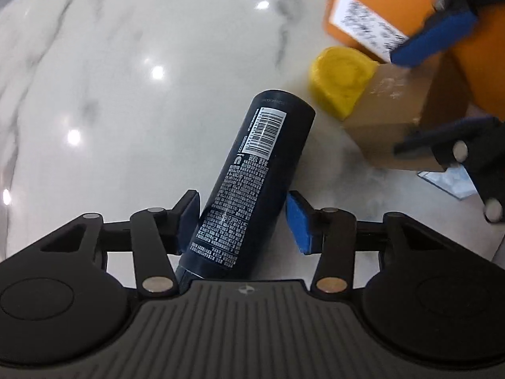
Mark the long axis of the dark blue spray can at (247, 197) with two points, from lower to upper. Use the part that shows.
(199, 298) and (292, 94)

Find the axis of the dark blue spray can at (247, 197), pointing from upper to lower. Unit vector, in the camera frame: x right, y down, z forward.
(-0.40, 0.90, -0.17)

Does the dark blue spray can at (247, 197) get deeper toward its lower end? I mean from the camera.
no

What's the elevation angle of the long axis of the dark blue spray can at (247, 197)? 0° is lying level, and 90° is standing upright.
2 deg

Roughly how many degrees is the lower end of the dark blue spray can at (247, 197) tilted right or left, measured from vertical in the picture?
left by 25 deg

